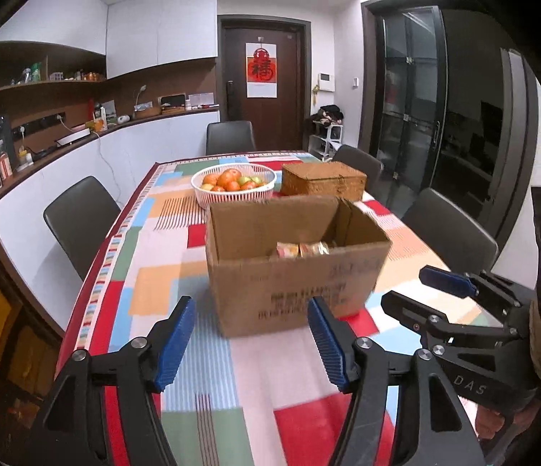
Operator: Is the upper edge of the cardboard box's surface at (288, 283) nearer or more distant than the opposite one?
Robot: nearer
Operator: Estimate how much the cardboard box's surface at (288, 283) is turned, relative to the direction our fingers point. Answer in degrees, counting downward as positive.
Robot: 21
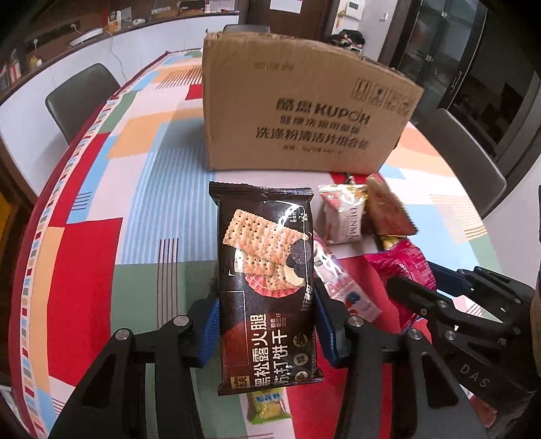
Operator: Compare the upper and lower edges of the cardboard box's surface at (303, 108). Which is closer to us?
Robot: upper
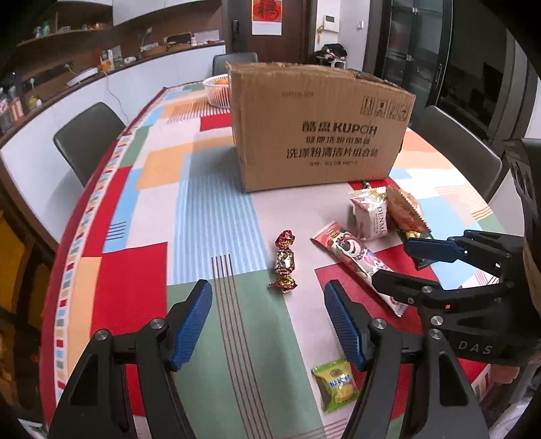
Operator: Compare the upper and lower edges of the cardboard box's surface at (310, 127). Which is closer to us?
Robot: upper
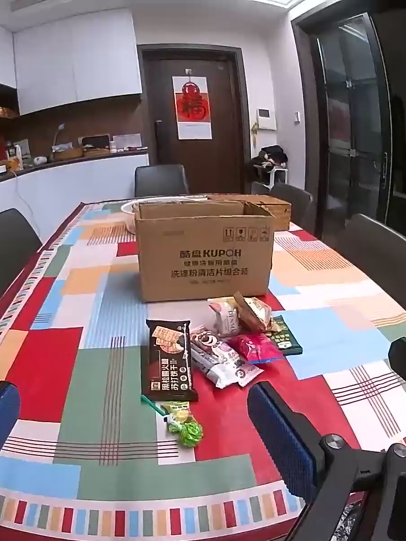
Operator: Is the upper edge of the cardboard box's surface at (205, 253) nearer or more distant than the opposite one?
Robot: nearer
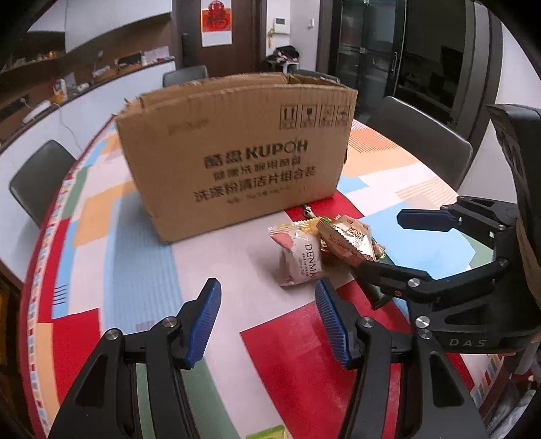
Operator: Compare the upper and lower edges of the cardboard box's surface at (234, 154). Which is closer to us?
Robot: upper
